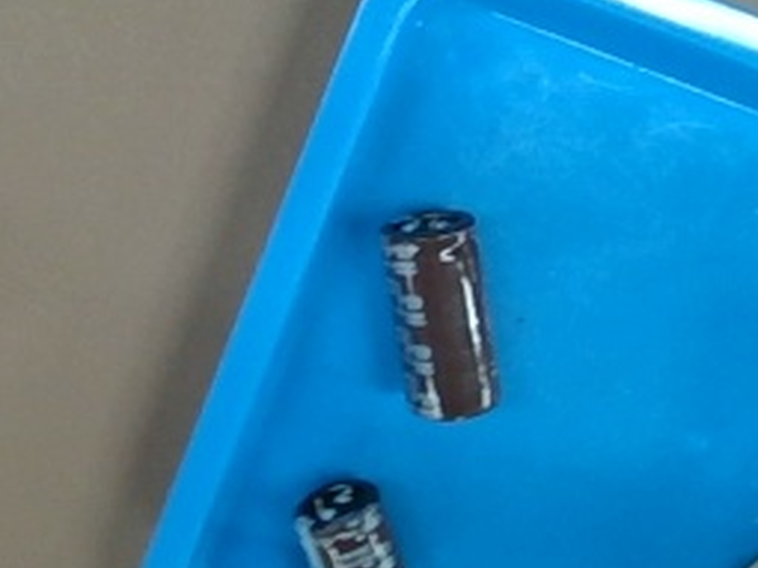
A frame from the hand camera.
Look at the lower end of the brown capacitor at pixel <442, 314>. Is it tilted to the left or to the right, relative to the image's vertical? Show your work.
Ends: lower <457, 419>; upper <427, 211>
Result: Right.
